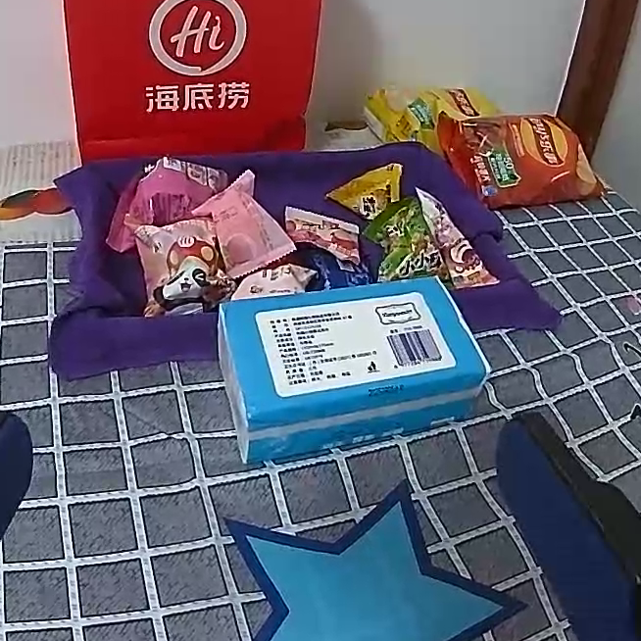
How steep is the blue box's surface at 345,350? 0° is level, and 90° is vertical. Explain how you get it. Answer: Normal (right, down, forward): [0.14, -0.65, -0.75]
Up: [0.13, -0.70, -0.70]
Result: 4 degrees
